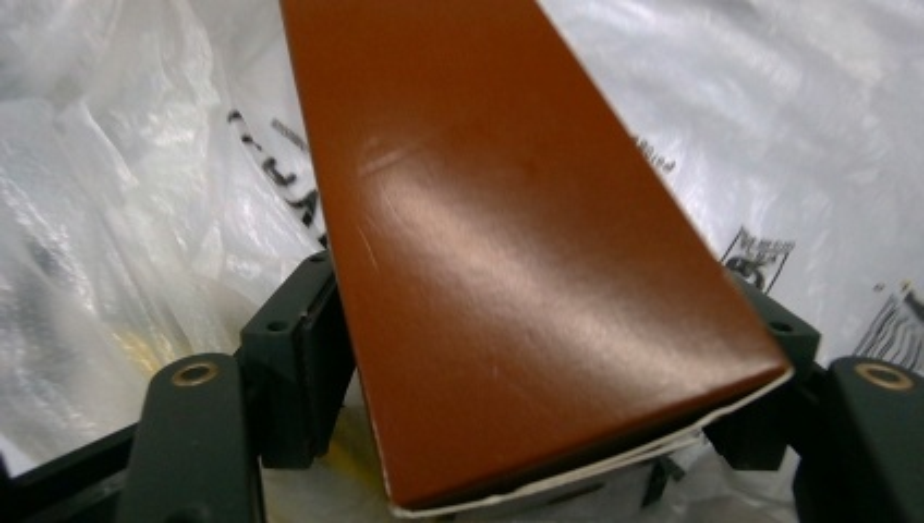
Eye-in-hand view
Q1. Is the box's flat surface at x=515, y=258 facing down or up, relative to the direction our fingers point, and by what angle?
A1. 42° up

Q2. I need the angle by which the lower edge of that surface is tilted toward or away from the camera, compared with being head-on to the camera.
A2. 24° toward

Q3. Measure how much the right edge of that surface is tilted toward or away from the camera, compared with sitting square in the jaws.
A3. 6° toward

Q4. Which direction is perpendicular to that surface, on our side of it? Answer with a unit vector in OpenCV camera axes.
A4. [-0.09, -0.41, -0.91]

